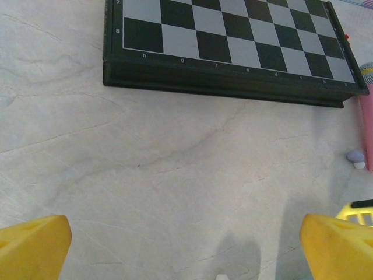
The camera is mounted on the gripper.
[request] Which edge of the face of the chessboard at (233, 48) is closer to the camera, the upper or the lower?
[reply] The lower edge.
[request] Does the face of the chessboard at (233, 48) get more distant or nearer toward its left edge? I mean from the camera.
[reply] Nearer.
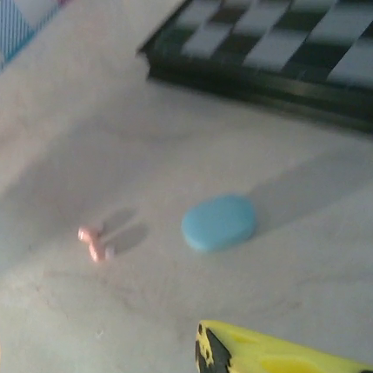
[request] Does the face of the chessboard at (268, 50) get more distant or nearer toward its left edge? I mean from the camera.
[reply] More distant.
